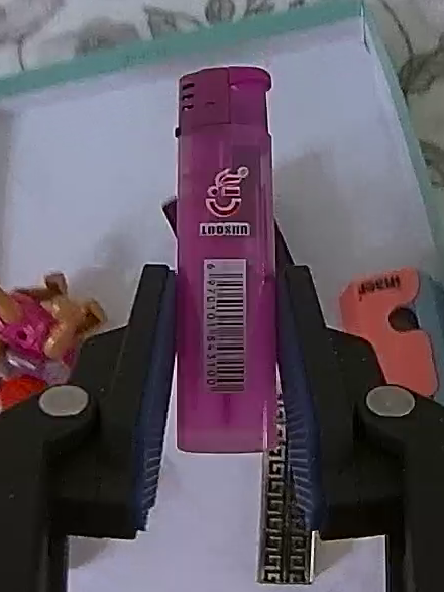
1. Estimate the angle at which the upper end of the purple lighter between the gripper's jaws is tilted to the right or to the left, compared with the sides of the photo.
1° to the left
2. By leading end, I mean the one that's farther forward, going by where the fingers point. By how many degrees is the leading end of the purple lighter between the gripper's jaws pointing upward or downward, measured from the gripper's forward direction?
51° upward
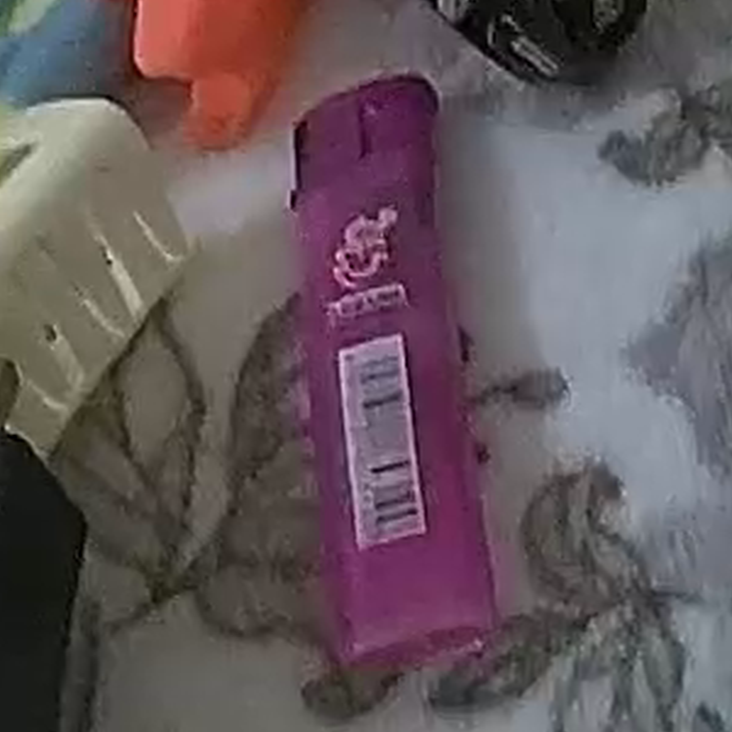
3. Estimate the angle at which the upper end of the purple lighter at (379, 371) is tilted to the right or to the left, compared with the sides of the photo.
5° to the left
